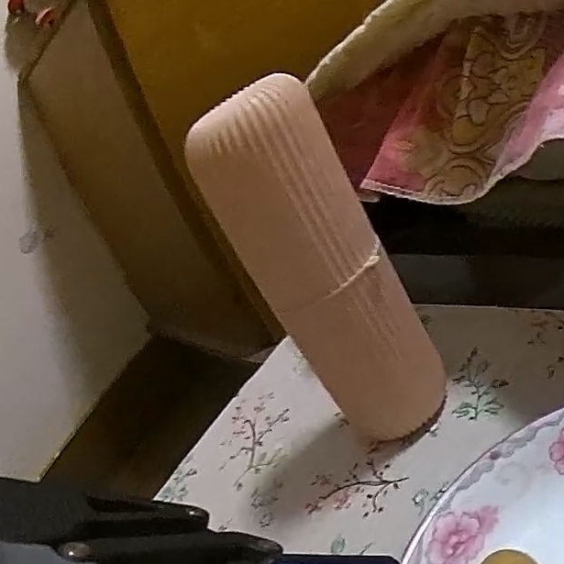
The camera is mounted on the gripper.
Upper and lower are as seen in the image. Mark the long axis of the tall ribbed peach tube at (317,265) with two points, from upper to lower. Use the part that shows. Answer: (227,97) and (421,430)
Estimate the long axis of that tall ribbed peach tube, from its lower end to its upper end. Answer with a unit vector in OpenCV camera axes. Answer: (-0.53, -0.77, -0.35)
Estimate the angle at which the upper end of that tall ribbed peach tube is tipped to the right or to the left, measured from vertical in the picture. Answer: 30° left.
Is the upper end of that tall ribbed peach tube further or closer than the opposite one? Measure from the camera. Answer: Closer.
